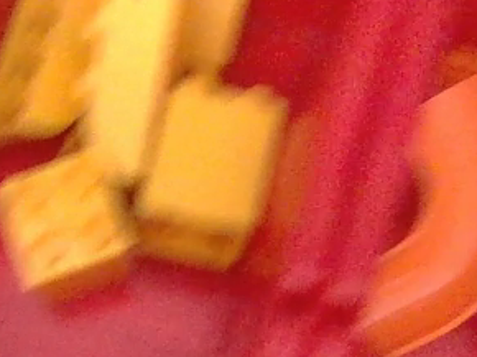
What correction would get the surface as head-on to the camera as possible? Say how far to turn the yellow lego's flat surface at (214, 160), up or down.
turn it down by 26°

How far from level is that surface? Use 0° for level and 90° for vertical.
4°

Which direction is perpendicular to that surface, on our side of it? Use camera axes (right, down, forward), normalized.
(0.14, -0.41, -0.90)

